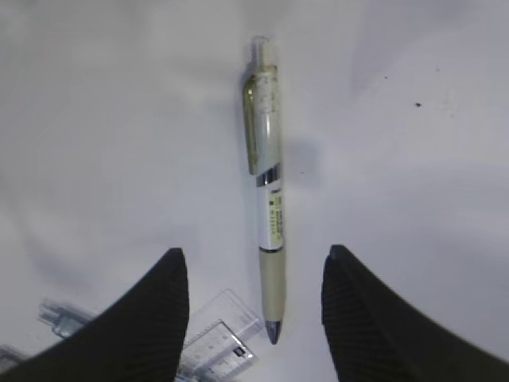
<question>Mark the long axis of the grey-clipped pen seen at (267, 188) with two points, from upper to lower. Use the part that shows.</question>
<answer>(258, 37) and (278, 344)</answer>
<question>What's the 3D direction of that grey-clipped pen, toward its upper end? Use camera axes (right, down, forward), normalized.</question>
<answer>[-0.07, -0.95, -0.30]</answer>
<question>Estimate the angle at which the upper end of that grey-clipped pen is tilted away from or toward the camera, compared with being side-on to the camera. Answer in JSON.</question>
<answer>{"direction": "toward", "degrees": 20}</answer>
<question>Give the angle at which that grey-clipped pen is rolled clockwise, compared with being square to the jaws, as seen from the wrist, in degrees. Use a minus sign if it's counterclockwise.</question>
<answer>-4</answer>
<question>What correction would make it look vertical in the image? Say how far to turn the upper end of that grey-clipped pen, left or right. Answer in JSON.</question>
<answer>{"turn": "right", "degrees": 4}</answer>
